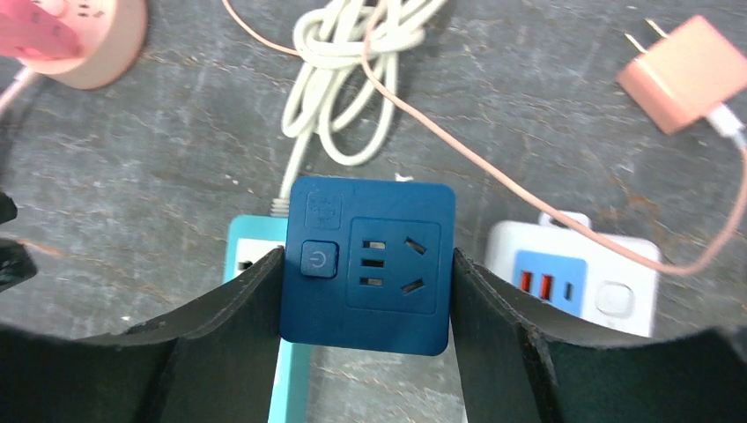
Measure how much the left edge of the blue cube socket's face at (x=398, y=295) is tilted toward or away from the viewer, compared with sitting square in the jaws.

Away from the viewer by 5 deg

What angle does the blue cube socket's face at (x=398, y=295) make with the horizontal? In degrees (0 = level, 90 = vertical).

8 deg

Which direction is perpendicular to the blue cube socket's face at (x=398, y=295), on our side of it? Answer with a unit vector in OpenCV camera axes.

[-0.08, -0.10, -0.99]

